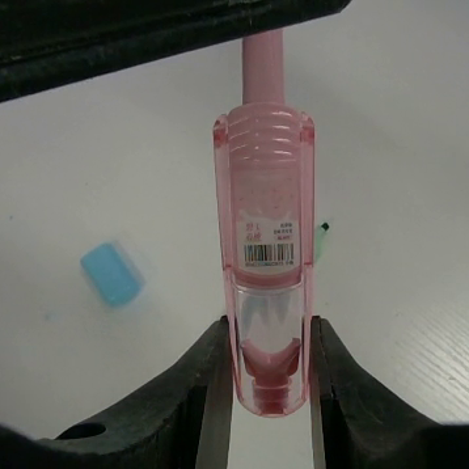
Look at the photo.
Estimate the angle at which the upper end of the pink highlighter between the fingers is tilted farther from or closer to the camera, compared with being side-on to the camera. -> 4° closer to the camera
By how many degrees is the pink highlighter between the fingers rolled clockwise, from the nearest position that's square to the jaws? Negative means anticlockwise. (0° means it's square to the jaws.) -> -2
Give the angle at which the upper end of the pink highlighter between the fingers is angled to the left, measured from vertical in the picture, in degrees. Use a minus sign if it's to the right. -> 3
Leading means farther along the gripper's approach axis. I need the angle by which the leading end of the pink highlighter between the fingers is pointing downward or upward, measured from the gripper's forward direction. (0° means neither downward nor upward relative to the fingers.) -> 48° upward
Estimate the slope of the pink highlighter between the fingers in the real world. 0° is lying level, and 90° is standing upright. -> 27°
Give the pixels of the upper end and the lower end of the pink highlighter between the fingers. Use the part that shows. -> (259,31) and (276,415)
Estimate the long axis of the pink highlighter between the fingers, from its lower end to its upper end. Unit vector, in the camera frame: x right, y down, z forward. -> x=-0.05, y=-1.00, z=-0.07
